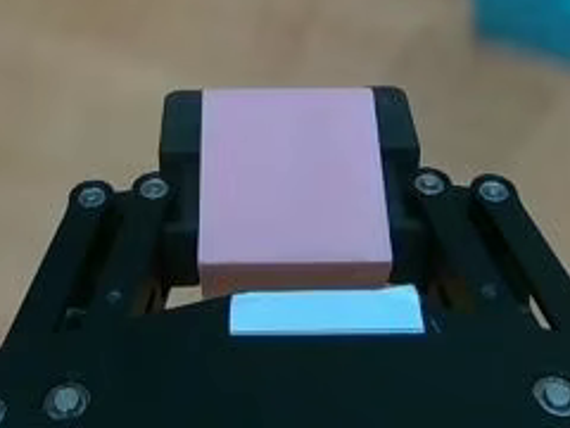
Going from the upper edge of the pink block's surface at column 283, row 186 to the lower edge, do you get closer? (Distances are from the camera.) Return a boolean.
true
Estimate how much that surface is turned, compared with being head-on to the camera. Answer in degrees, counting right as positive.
0
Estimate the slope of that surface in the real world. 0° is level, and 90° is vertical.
17°
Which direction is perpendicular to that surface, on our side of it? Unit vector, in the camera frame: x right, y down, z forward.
[0.00, -0.61, -0.80]
